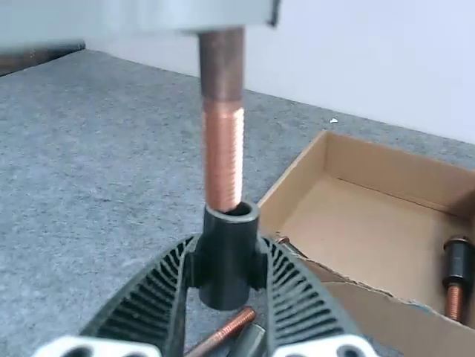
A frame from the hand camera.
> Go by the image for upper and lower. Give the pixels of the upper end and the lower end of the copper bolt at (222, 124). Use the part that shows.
(220, 27) and (224, 211)
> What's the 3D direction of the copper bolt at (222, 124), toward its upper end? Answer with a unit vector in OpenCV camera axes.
x=0.01, y=-0.82, z=-0.57
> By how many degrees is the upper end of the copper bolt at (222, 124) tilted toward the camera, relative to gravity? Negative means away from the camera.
-1
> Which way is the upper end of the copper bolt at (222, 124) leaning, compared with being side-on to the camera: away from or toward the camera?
Toward the camera
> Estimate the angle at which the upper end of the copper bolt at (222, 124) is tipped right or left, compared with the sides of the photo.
Left by 1°
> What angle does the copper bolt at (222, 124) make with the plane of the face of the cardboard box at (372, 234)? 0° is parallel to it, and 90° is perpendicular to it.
87°
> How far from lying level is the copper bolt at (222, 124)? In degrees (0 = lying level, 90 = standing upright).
87°
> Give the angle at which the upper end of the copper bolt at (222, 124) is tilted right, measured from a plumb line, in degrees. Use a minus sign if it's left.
2
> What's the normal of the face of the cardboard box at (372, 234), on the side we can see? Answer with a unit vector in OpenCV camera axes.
x=-0.01, y=-0.79, z=-0.61
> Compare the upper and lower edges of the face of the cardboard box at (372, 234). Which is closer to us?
The lower edge
